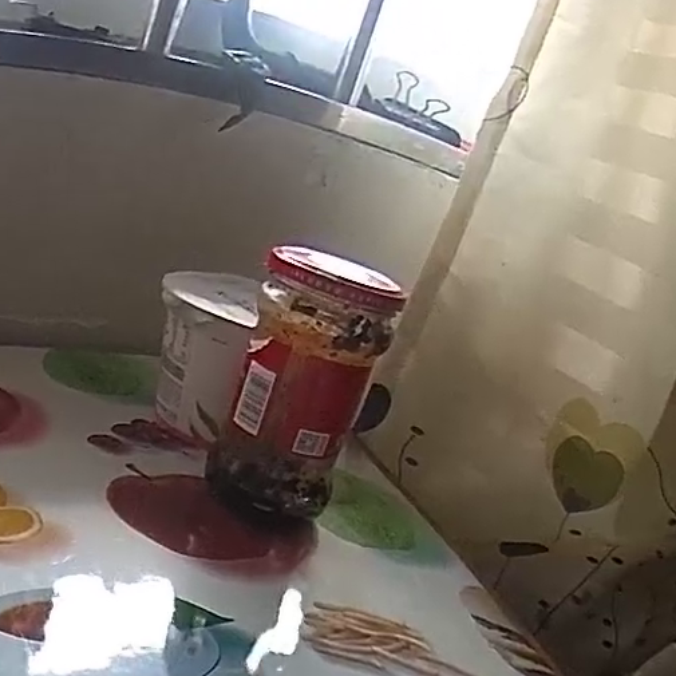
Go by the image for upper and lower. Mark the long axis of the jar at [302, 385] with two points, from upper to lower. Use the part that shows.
[339, 257] and [264, 514]

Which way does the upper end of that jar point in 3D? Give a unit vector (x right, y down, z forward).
(0.29, -0.93, -0.22)

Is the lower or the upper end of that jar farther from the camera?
lower

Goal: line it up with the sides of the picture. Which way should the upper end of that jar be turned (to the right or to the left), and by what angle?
turn it 16° left

